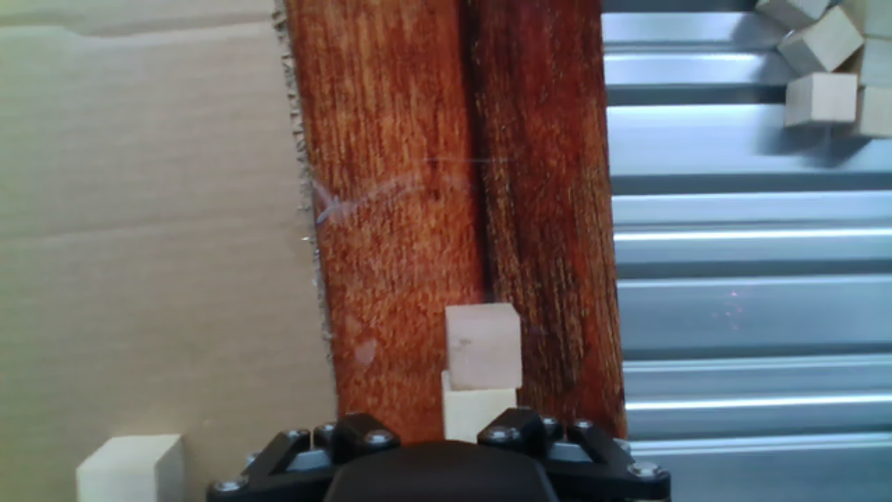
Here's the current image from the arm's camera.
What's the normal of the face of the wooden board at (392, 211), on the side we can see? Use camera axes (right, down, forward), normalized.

[0.03, 0.11, -0.99]

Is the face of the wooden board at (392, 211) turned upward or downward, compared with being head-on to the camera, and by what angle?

3° downward

